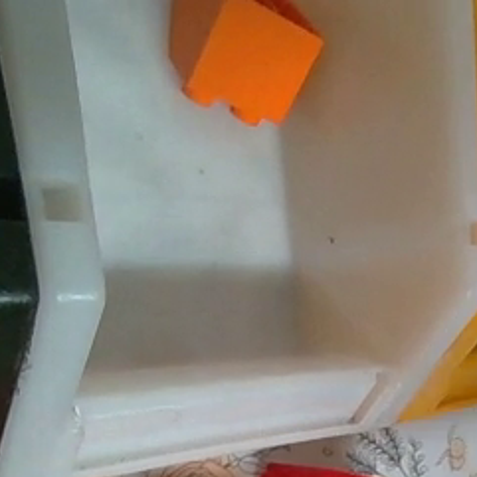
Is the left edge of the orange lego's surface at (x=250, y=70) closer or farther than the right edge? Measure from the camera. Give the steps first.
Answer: Normal (right, down, forward): [0.26, 0.63, -0.73]
Result: Closer.
